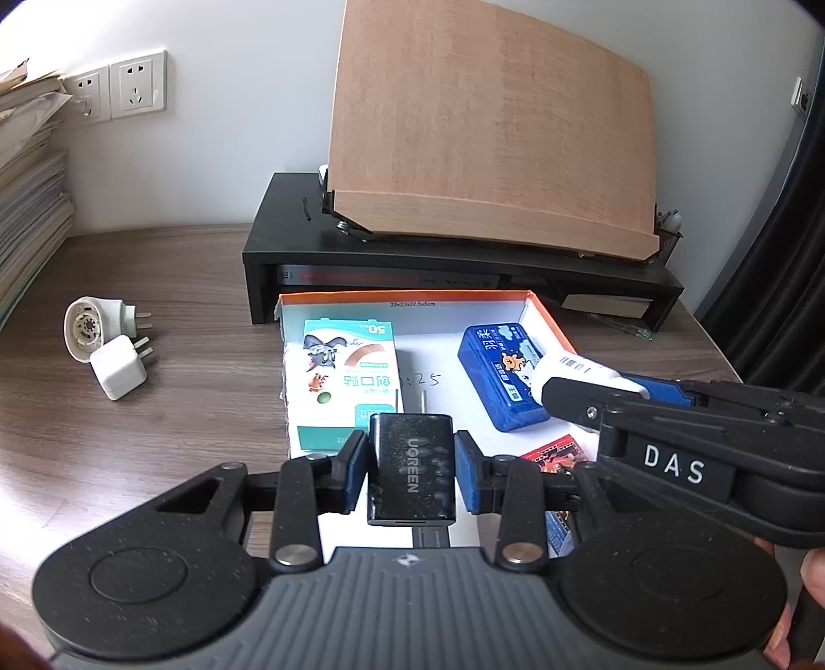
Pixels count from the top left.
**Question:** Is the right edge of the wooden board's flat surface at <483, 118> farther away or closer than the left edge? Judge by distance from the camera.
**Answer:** Farther away.

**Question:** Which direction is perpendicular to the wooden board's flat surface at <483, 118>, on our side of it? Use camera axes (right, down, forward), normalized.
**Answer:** x=0.25, y=0.23, z=-0.94

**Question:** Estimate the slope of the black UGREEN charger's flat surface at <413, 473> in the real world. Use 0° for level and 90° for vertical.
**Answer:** 14 degrees.

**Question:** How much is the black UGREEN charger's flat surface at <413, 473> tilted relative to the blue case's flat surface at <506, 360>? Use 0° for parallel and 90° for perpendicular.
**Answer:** 13 degrees.

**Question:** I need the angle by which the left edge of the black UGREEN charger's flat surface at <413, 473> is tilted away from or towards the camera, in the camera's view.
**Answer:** 3 degrees towards.

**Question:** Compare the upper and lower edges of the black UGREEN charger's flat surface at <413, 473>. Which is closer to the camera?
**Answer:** Lower.

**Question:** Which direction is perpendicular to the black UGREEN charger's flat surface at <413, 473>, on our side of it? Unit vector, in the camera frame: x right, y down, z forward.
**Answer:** x=0.04, y=-0.58, z=-0.81

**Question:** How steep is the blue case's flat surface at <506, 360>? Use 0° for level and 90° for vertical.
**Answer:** 2 degrees.

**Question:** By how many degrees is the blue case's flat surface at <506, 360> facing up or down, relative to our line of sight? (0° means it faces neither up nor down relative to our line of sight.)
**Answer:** 45 degrees up.

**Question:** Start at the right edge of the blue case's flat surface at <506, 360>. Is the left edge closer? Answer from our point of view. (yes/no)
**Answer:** Yes.

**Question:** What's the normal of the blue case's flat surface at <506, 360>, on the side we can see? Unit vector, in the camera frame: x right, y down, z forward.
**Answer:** x=0.19, y=-0.71, z=-0.68

